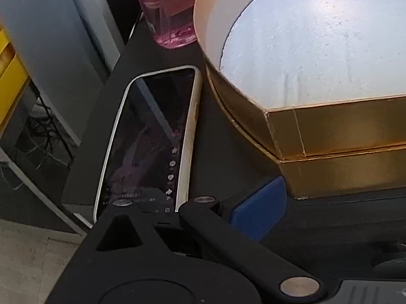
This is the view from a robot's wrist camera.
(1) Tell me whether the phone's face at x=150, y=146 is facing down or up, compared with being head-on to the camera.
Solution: Up
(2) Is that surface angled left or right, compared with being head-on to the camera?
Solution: Left
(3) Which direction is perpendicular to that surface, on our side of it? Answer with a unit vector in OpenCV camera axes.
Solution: (-0.37, -0.58, -0.73)
